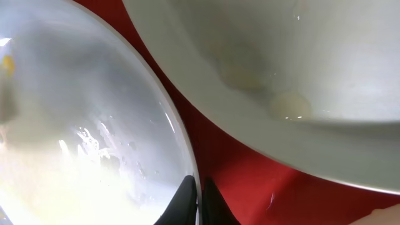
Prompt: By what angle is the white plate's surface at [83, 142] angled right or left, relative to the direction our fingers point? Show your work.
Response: Normal (right, down, forward): x=-0.24, y=0.20, z=-0.95
Fingers: x=0.00, y=-0.42, z=0.91
Result: 14° left

